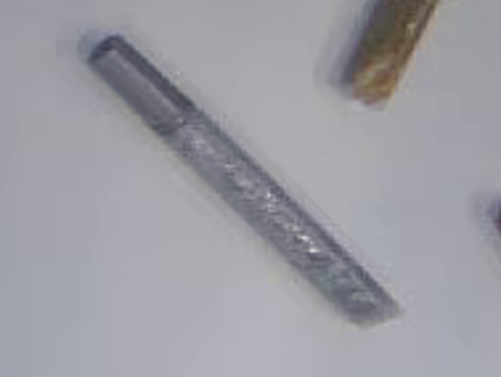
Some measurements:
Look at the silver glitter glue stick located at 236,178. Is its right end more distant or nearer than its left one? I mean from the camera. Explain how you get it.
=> Ends: right 383,324; left 100,43
Axis, left to right (right, down, forward): [0.59, 0.65, 0.47]
Result: more distant
